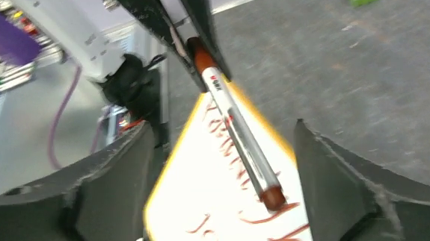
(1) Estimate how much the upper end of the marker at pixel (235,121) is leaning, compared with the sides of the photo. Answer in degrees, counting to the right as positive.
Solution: -28
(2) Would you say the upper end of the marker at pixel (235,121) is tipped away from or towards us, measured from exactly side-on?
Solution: away from us
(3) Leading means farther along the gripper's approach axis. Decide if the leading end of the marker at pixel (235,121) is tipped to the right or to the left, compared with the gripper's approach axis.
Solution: to the left
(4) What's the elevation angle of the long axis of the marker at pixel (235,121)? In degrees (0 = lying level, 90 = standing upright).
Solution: 3 deg
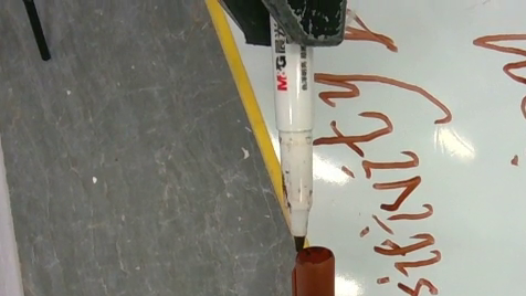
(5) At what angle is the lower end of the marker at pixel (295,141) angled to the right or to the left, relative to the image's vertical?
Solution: to the right by 3 deg
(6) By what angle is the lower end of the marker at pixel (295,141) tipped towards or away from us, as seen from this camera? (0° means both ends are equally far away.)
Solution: away from us by 15 deg
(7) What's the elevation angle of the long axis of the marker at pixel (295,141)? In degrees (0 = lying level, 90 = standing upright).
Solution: 13 deg
